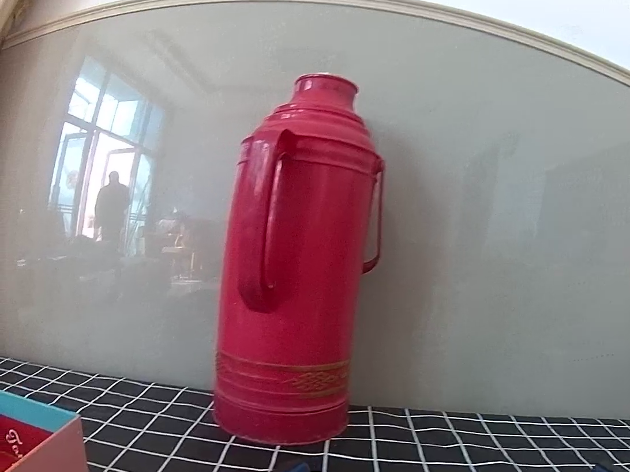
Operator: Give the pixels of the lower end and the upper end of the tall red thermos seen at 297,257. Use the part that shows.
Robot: 286,445 and 329,74
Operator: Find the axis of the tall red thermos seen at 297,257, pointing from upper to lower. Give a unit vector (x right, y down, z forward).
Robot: x=-0.11, y=0.99, z=0.01
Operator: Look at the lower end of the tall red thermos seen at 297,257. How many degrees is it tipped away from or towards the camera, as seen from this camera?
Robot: 5° away.
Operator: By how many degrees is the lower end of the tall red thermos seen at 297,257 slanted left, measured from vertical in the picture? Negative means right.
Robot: 7
